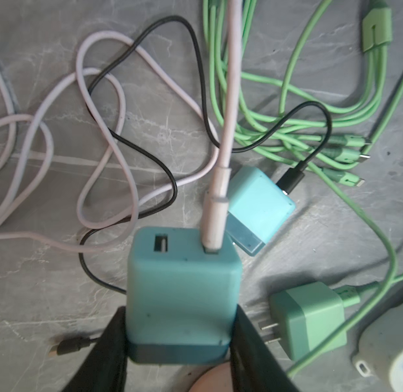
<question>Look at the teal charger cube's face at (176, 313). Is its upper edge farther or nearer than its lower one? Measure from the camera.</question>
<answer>nearer</answer>
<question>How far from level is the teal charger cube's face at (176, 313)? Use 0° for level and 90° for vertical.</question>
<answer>5 degrees</answer>
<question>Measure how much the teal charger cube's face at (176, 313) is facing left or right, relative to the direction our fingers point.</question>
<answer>2 degrees right</answer>
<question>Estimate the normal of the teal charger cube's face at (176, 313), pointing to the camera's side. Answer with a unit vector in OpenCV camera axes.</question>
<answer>[0.14, 0.25, -0.96]</answer>
